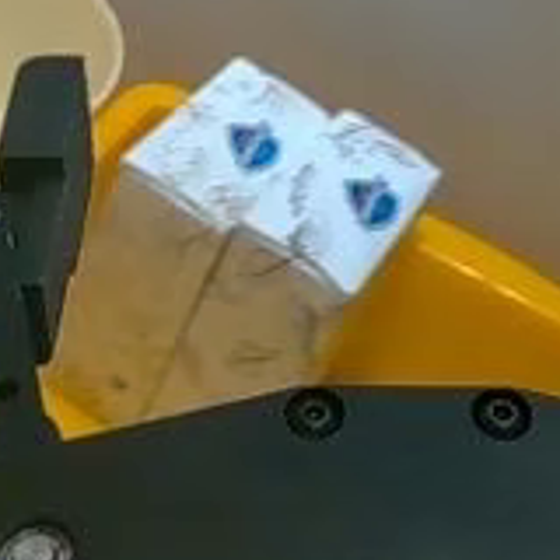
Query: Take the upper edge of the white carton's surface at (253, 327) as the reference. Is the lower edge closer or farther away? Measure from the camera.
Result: Farther away
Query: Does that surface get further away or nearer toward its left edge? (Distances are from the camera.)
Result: Further away
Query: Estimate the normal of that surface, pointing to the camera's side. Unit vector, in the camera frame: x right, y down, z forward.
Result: [-0.44, 0.58, -0.68]
